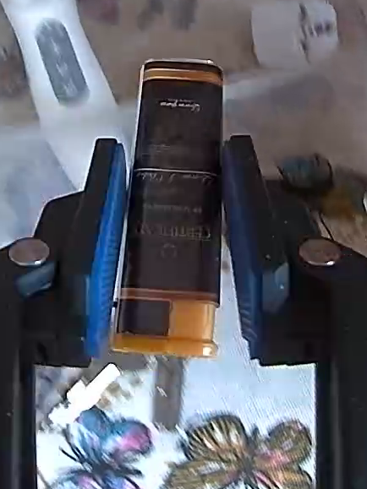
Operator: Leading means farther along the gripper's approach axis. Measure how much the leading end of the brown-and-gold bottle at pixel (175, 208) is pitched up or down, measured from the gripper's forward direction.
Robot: 25° up
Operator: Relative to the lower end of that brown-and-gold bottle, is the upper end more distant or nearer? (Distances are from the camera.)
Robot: More distant
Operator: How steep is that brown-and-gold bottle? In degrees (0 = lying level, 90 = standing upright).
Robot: 0°
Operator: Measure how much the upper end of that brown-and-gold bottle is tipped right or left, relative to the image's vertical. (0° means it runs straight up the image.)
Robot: 4° right
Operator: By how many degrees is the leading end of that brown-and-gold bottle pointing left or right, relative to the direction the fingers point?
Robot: 4° right
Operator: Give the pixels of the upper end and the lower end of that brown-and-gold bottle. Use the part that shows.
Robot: (185, 59) and (165, 355)
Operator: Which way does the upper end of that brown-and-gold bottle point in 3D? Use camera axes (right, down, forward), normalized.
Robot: (0.05, -0.90, 0.43)
